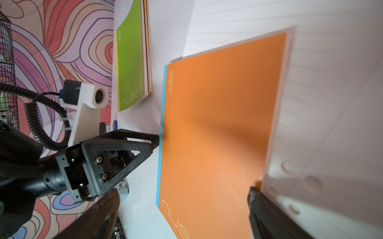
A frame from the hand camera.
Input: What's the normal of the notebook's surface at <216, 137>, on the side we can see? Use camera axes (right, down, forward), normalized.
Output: x=-0.75, y=0.00, z=-0.66
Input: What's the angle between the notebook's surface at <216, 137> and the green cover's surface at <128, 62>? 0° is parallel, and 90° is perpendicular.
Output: 5°
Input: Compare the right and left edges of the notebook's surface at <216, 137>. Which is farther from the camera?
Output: left
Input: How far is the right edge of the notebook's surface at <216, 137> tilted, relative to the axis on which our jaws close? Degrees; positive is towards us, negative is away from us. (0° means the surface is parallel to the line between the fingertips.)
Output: 50
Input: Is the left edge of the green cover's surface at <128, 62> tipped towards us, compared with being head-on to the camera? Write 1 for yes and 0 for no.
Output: 0
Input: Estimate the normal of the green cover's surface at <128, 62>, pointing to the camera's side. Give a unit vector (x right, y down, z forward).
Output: x=-0.69, y=-0.01, z=-0.73
